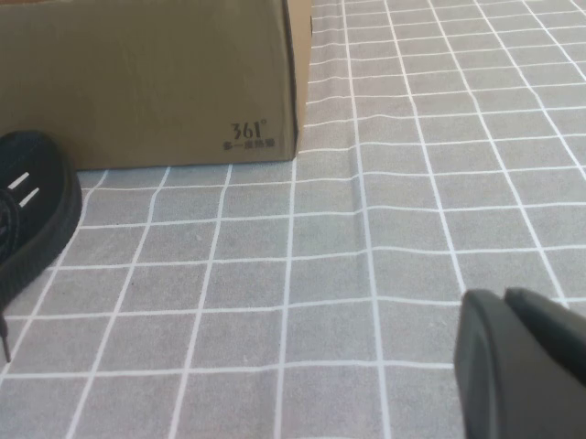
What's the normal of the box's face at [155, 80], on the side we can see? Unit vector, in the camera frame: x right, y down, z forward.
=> [-0.05, 0.68, -0.73]
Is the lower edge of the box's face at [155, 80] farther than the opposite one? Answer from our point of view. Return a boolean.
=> true
